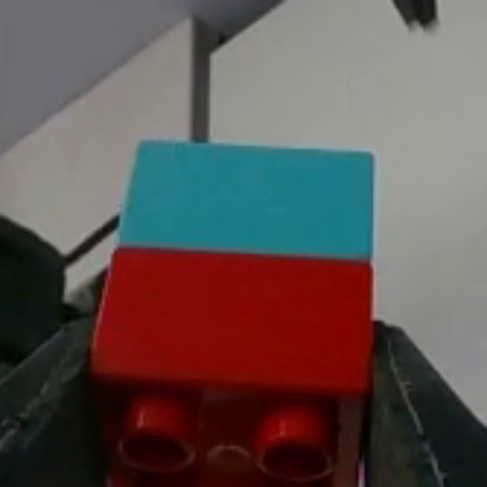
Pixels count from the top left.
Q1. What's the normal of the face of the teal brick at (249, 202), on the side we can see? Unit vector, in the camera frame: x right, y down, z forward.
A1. [-0.04, -0.60, -0.80]

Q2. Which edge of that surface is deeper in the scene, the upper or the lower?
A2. upper

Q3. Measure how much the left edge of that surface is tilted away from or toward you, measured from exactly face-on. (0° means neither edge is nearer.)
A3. 3° away

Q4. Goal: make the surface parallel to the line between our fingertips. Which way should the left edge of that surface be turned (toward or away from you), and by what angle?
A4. turn it 1° toward me

